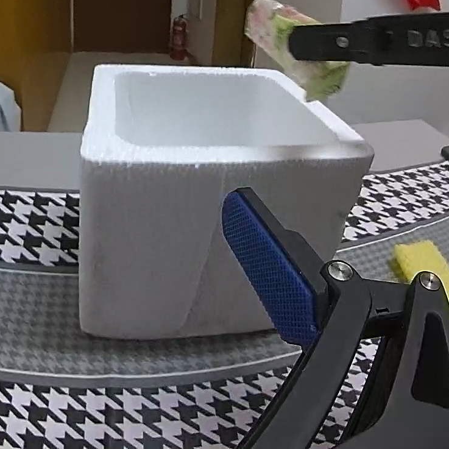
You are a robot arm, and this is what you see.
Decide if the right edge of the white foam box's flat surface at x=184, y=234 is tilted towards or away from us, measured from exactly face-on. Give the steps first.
Normal (right, down, forward): (0.25, 0.64, -0.72)
Result: Away from us.
